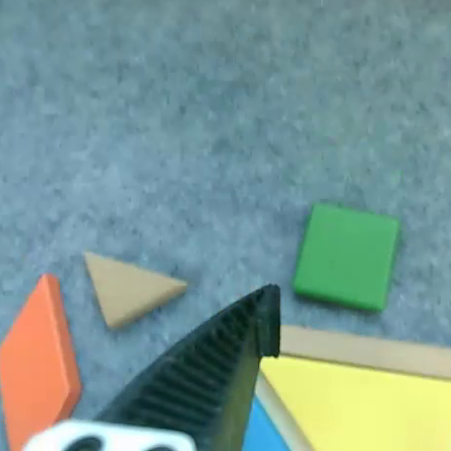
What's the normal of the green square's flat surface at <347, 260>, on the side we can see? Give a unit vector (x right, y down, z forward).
(-0.29, -0.30, -0.91)

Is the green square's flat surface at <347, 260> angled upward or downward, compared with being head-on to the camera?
upward

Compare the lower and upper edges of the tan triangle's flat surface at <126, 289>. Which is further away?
the upper edge

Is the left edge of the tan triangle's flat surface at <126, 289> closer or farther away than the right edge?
farther away

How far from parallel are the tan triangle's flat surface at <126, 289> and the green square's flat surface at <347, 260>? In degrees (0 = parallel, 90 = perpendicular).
1 degree

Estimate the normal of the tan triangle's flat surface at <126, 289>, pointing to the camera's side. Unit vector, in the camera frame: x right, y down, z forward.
(-0.28, -0.32, -0.91)

